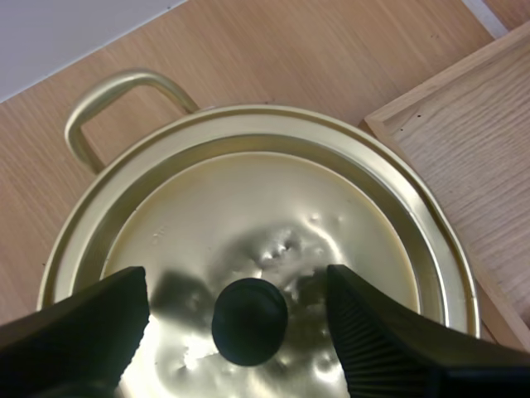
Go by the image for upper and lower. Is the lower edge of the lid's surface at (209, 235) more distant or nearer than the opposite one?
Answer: Nearer
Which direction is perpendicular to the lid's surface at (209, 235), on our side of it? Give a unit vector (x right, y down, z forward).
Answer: x=-0.04, y=-0.26, z=-0.96
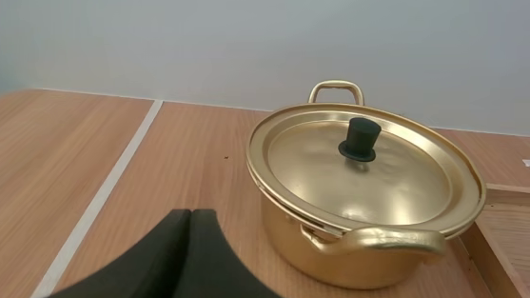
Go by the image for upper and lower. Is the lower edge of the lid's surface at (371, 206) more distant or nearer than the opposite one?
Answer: Nearer
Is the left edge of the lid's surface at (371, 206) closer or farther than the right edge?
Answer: Closer
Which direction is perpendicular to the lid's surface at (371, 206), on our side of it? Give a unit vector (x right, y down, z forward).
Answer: x=0.07, y=-0.85, z=-0.52
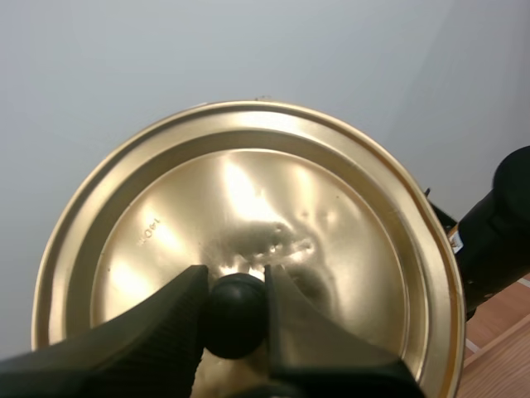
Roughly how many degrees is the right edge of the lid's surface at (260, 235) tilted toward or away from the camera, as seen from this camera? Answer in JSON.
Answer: {"direction": "toward", "degrees": 4}
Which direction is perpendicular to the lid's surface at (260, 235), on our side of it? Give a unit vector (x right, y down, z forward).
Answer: x=-0.06, y=-0.15, z=-0.99
